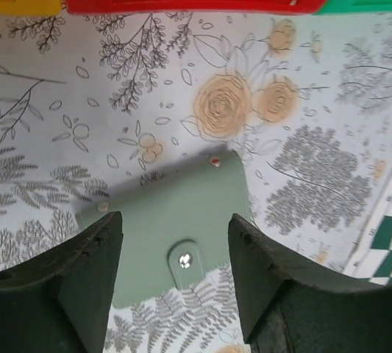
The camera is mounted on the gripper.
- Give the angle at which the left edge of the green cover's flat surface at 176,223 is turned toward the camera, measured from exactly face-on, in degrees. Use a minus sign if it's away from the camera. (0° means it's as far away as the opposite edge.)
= 22
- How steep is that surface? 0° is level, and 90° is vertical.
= 5°
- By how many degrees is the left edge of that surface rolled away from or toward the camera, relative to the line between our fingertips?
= toward the camera by 19°
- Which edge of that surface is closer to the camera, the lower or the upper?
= the upper edge
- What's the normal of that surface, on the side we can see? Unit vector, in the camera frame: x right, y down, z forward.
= (0.38, 0.32, -0.87)
